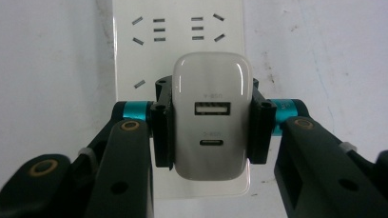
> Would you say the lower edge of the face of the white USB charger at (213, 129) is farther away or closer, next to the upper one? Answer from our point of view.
Farther away
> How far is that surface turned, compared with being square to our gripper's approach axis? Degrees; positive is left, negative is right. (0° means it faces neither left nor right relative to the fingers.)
1
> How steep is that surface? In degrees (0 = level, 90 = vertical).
12 degrees
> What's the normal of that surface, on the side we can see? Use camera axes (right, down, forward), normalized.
x=0.02, y=0.24, z=-0.97
